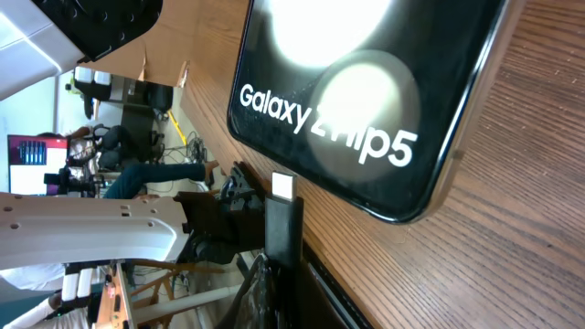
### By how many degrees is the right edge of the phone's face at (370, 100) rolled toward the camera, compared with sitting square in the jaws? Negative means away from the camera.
43

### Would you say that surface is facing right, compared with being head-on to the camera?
no

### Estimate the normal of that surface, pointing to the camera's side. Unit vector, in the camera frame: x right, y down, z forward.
[-0.68, -0.01, -0.73]

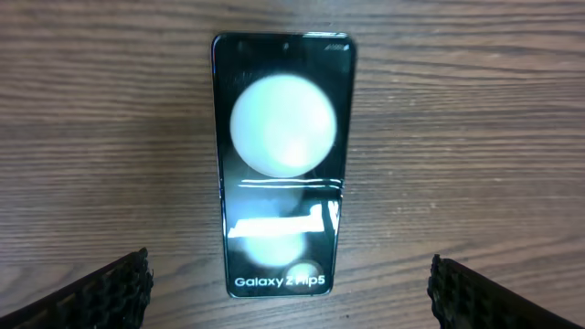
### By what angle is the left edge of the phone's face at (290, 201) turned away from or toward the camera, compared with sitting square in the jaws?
4° toward the camera

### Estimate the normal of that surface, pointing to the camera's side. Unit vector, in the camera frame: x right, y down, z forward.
[0.07, 0.37, -0.93]

